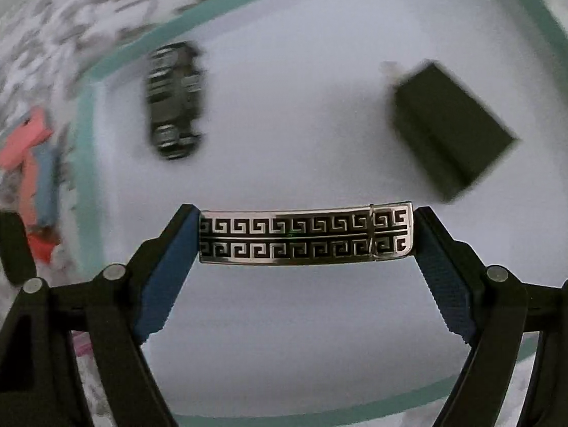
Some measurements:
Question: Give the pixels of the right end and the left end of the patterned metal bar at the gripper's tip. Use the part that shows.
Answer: (414, 227) and (199, 240)

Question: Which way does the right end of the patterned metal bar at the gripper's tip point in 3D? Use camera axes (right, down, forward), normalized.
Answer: x=0.99, y=-0.05, z=-0.09

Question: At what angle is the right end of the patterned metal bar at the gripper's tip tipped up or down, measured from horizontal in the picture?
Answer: 3 degrees up

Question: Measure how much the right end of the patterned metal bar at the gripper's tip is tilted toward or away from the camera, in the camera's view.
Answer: 2 degrees toward the camera

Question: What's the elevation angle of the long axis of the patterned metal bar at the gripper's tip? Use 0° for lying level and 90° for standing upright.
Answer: 10 degrees

